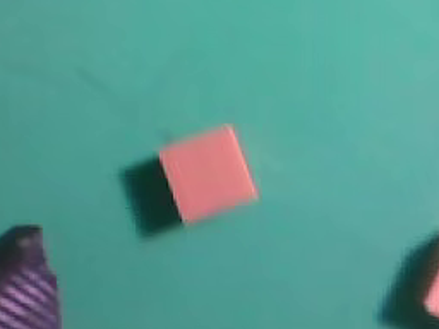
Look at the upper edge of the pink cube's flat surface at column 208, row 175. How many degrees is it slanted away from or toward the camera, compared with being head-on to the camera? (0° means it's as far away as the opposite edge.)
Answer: 1 deg away from the camera
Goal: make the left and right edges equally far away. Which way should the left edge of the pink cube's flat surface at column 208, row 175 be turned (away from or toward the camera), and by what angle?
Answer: turn it 4 deg toward the camera
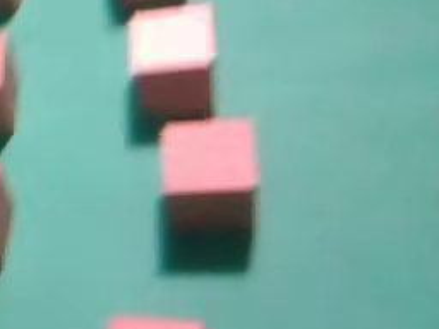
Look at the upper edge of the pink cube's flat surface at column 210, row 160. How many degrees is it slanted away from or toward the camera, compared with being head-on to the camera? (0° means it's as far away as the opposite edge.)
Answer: 33 deg away from the camera
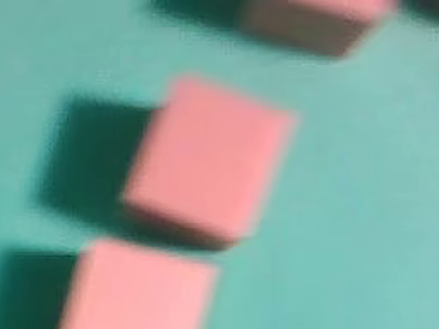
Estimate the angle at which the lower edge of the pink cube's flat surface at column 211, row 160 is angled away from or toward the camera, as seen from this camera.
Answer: 10 deg toward the camera
